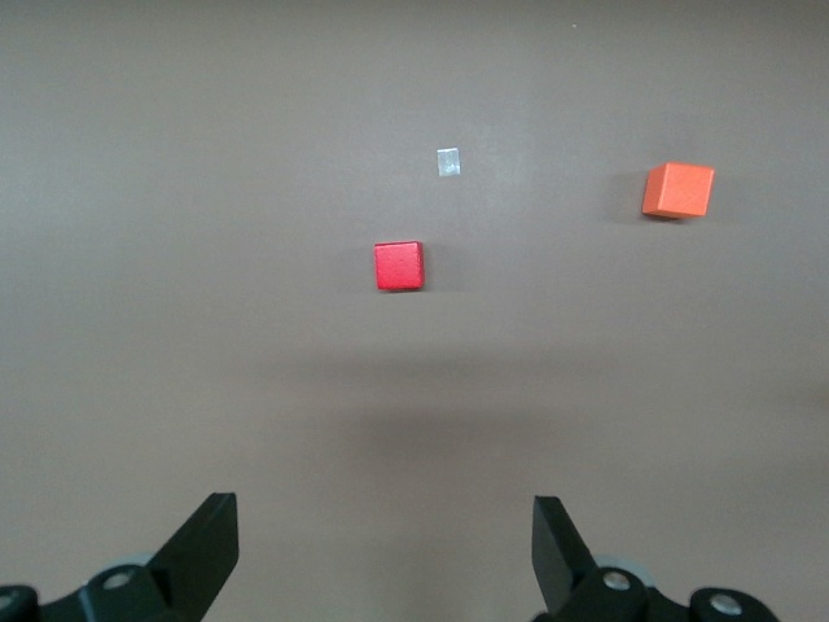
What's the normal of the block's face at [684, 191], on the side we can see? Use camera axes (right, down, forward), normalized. [-0.09, 0.14, -0.99]
